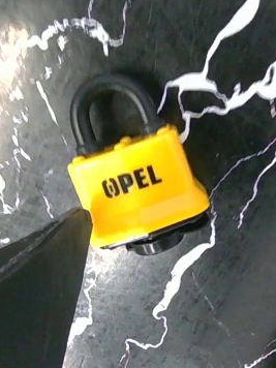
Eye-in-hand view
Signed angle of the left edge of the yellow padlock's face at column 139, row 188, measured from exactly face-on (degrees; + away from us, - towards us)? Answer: 4
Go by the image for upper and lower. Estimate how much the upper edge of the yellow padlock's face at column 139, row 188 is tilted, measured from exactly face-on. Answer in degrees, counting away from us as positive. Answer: -8
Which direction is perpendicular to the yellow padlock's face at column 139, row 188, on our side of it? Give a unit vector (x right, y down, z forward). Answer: (-0.07, 0.12, -0.99)
